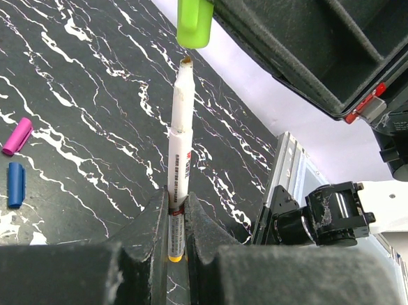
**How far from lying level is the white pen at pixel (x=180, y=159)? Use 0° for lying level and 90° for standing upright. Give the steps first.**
Ends: upper (x=187, y=56); lower (x=173, y=262)
Axis, lower to upper (right, down, forward): [0.10, -0.81, -0.58]
Up: [0.65, -0.44, -0.62]
Result: 52°

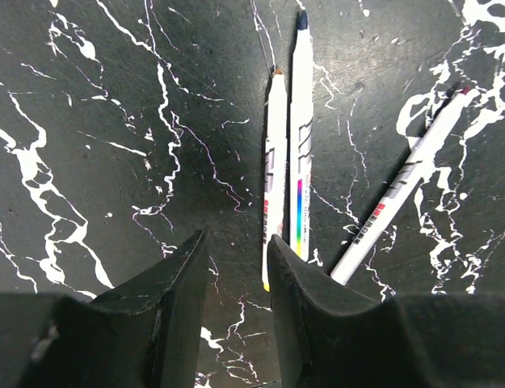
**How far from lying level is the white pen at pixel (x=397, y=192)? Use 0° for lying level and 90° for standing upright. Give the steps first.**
Ends: lower (x=337, y=282); upper (x=468, y=87)
Axis, upper to lower (right, down, forward): [-0.35, 0.83, 0.44]
Up: [0.11, 0.53, -0.84]
Result: 2°

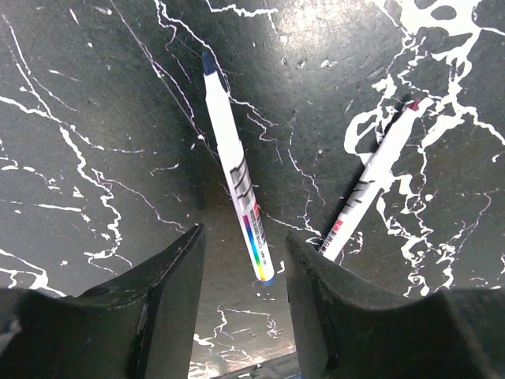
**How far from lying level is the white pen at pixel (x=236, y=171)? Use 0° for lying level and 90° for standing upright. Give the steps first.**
Ends: upper (x=204, y=52); lower (x=266, y=285)
Axis, lower to upper (right, down, forward): [-0.18, -0.76, -0.62]
Up: [0.14, 0.65, -0.75]
Result: 3°

